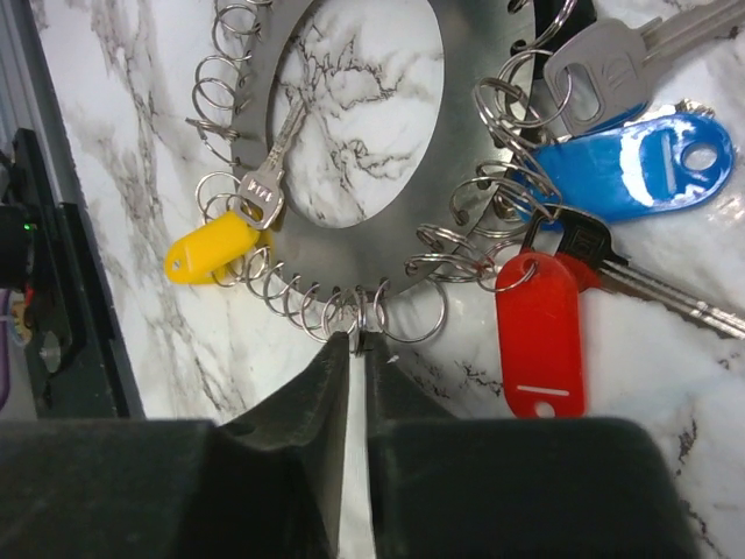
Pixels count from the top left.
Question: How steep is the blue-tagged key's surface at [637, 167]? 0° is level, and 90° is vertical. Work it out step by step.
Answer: Normal (right, down, forward): x=-0.51, y=0.01, z=-0.86
Up: x=-0.61, y=0.01, z=-0.79
Result: 7°

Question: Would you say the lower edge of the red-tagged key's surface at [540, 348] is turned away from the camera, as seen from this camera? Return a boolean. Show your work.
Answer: Normal (right, down, forward): x=-0.65, y=0.12, z=-0.75
Result: true

